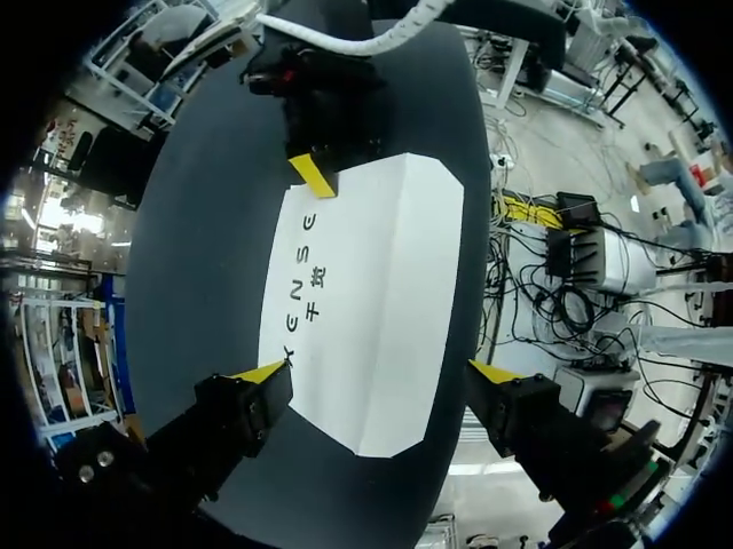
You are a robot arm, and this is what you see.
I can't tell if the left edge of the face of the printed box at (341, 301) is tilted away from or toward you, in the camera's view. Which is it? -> away from me
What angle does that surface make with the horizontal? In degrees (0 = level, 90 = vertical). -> 27°
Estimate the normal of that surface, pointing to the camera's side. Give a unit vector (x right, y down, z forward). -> [-0.62, -0.18, -0.77]
